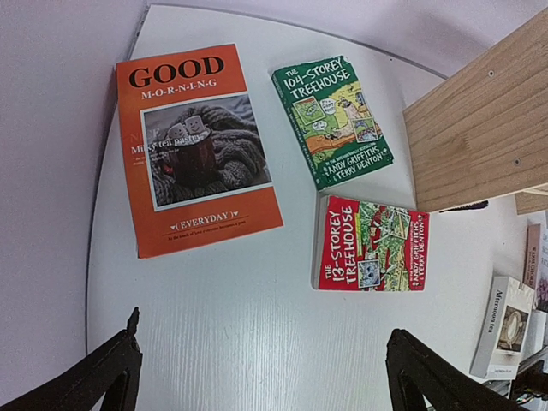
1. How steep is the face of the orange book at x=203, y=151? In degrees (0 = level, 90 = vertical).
2°.
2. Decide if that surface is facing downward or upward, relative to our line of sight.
Up.
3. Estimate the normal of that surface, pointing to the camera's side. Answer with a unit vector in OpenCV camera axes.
x=0.22, y=-0.17, z=-0.96
